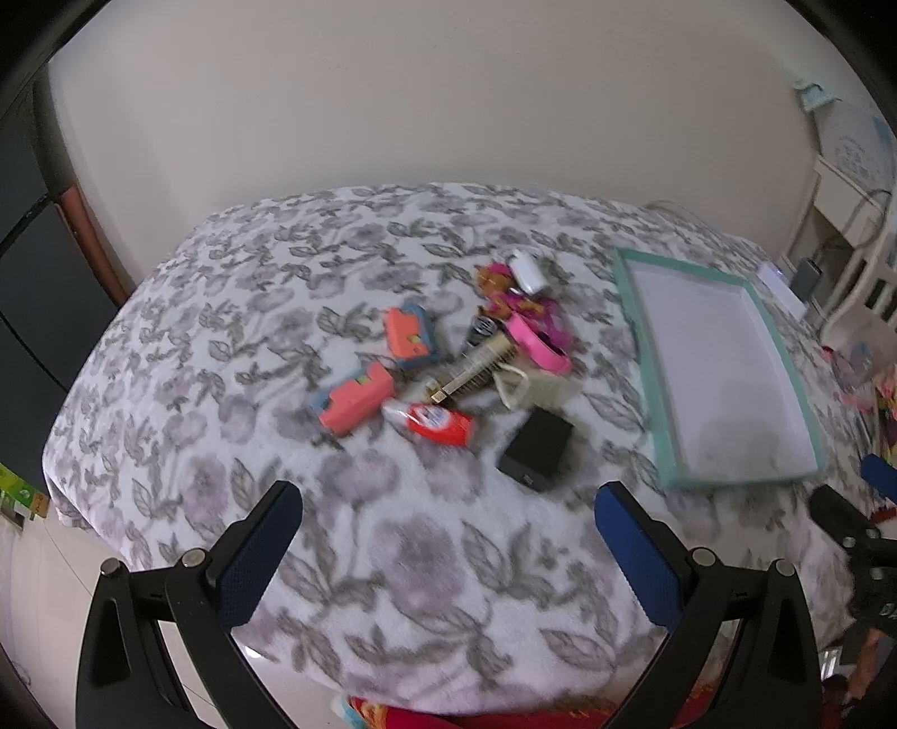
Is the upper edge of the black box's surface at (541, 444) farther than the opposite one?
Yes.
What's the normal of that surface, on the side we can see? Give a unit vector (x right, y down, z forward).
[0.00, -0.67, -0.74]
